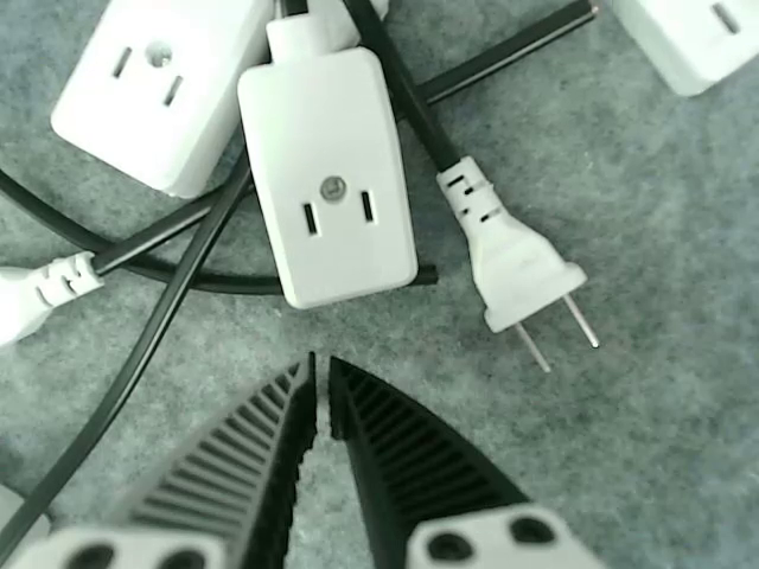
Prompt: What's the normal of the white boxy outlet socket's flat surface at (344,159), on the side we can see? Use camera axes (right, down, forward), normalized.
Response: [0.16, 0.29, -0.94]

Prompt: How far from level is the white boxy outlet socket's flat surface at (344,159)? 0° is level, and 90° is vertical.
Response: 15 degrees.

